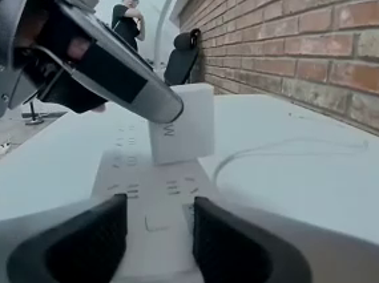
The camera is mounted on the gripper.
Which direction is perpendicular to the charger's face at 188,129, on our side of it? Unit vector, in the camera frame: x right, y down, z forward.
x=0.29, y=0.39, z=-0.87
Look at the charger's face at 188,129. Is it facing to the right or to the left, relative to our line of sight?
right
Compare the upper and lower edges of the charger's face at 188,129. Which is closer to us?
upper
